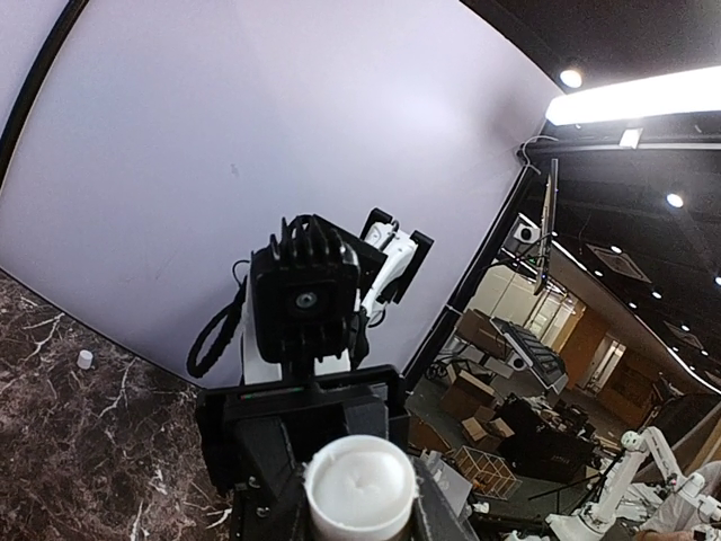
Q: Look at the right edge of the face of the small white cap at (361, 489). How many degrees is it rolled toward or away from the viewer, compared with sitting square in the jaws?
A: 1° toward
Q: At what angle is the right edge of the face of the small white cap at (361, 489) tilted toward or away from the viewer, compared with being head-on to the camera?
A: 1° toward
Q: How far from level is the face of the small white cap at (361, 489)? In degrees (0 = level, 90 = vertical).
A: 52°
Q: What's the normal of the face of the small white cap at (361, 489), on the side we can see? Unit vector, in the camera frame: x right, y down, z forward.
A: x=-0.02, y=-0.63, z=-0.78
